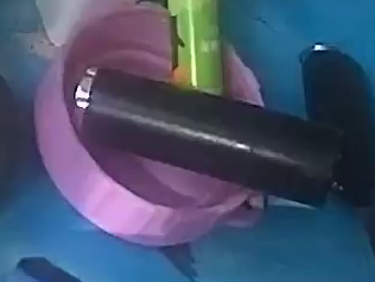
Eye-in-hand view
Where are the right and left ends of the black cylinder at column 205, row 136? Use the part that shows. column 336, row 172 and column 73, row 100
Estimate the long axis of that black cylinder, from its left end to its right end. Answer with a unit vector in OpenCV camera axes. x=0.96, y=0.26, z=-0.05
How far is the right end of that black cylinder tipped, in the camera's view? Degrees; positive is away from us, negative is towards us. -2
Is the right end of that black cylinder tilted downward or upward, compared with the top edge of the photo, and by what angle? downward by 15°
